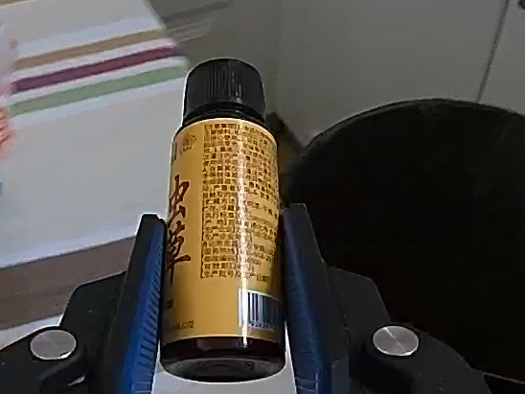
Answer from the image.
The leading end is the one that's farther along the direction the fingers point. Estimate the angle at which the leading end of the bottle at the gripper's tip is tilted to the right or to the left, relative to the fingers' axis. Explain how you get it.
Ends: upper 224,58; lower 221,383
Axis, lower to upper (right, down, forward): x=-0.03, y=-0.86, z=0.51
Fingers: x=-0.07, y=-0.44, z=0.90
Result: 1° to the right.
